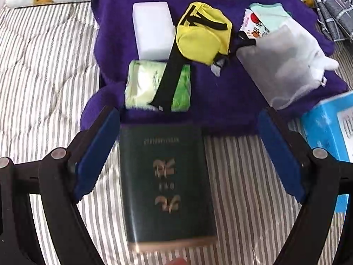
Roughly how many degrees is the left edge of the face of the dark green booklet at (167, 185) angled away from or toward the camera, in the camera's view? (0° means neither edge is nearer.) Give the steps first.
Normal (right, down, forward): (0.09, -0.20, -0.98)
Result: 3° toward the camera
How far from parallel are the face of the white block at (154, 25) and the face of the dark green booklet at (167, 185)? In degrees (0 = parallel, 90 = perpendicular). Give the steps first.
Normal (right, down, forward): (0.14, -0.15, -0.98)
Other normal: (0.09, -0.20, -0.98)
Result: 4°
